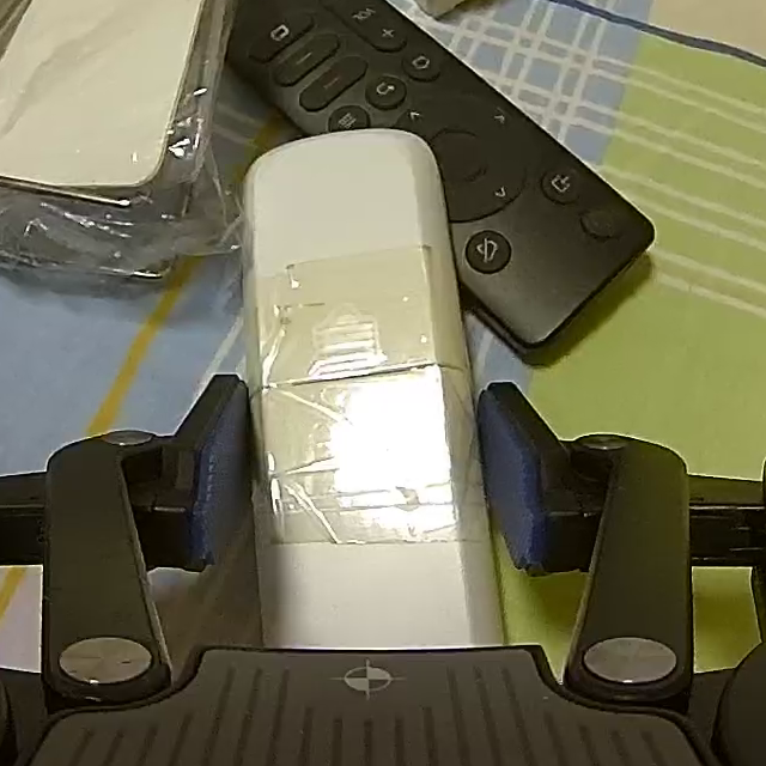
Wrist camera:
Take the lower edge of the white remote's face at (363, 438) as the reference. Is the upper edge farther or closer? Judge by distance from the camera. farther
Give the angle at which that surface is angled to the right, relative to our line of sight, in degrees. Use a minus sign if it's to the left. -7
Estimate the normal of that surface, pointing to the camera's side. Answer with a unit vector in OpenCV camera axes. (-0.10, -0.33, -0.94)
